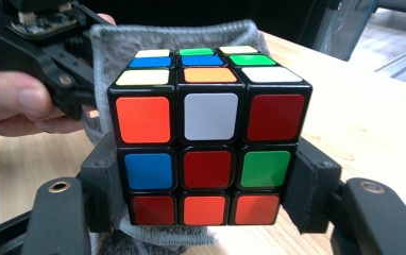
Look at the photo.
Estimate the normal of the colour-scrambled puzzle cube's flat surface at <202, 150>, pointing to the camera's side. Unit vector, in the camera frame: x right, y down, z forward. x=0.13, y=0.45, z=-0.88
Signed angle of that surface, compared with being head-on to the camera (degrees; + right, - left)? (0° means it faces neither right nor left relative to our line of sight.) 9
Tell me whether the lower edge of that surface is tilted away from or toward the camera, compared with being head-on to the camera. away
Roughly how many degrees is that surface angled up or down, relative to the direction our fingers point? down by 9 degrees
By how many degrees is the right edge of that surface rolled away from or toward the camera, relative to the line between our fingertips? away by 2 degrees
